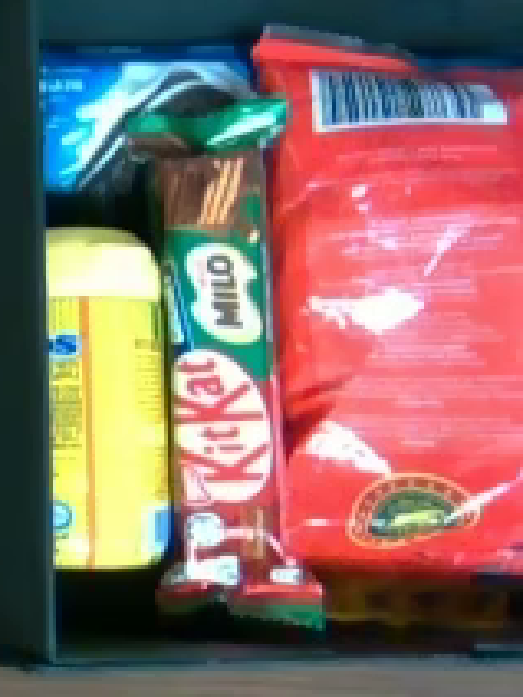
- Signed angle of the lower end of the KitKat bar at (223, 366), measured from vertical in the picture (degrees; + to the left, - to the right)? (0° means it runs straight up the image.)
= -4
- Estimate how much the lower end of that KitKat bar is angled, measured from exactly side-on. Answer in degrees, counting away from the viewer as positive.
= -7
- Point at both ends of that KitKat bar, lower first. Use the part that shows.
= (239, 624) and (206, 104)
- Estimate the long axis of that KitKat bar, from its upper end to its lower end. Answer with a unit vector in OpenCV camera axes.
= (0.08, 0.99, -0.13)
